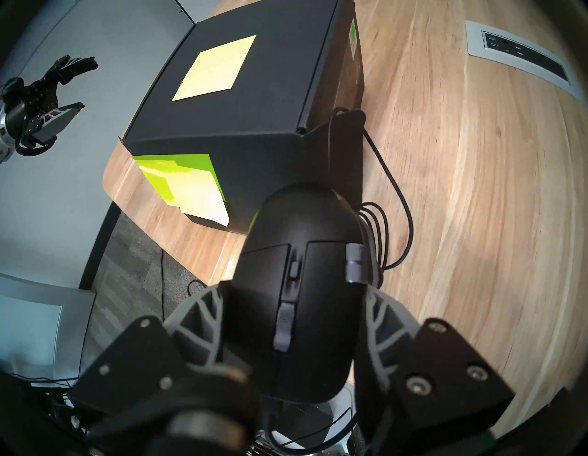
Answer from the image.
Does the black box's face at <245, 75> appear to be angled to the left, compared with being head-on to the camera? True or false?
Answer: true
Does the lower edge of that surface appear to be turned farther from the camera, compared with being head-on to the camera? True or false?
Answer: false
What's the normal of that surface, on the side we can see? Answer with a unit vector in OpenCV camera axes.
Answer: x=-0.33, y=-0.27, z=-0.90
